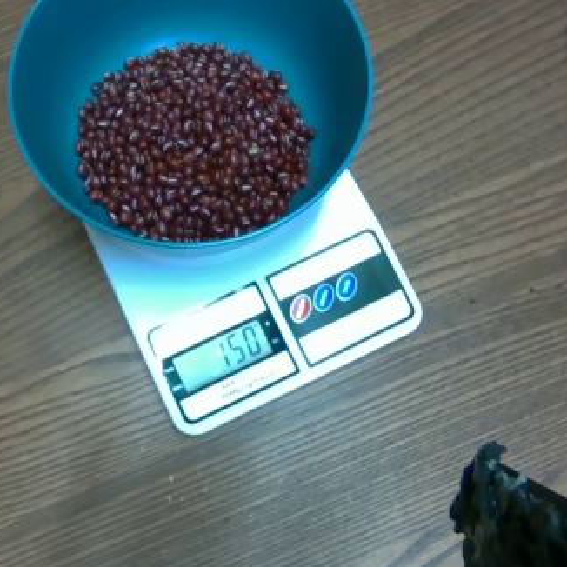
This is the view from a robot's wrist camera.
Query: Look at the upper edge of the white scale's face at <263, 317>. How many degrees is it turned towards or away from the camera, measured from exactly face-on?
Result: 5 deg away from the camera
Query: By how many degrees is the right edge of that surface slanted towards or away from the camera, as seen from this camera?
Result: 6 deg away from the camera
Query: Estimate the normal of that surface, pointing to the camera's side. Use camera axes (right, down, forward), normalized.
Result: x=0.14, y=-0.15, z=-0.98
